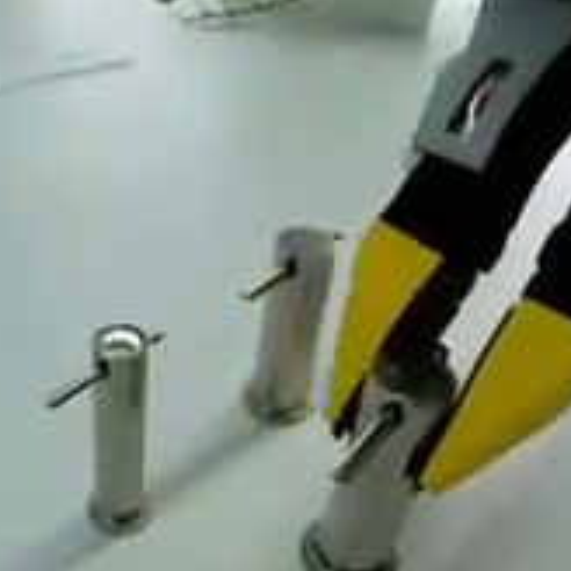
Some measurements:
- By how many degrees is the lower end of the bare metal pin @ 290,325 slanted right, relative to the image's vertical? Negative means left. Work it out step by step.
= Ends: lower 272,424; upper 308,226
Result: -10
